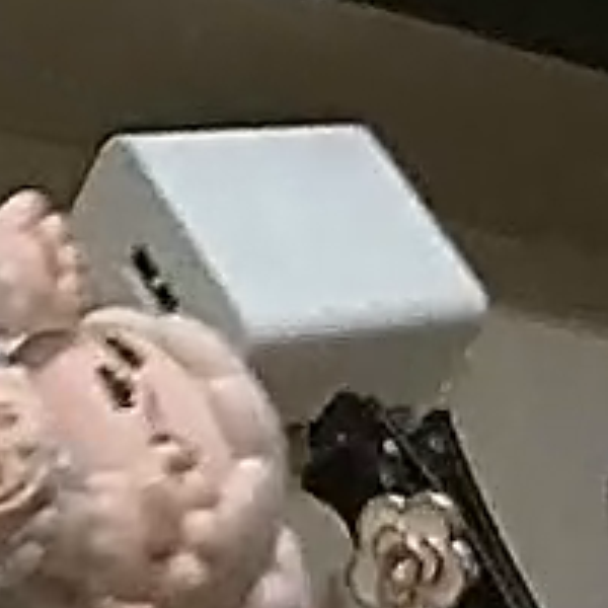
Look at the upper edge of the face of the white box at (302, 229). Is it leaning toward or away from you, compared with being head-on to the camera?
Away.
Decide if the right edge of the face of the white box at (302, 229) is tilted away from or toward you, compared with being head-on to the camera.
Away.
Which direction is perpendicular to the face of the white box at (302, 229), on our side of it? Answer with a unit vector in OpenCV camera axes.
x=0.48, y=-0.64, z=-0.60
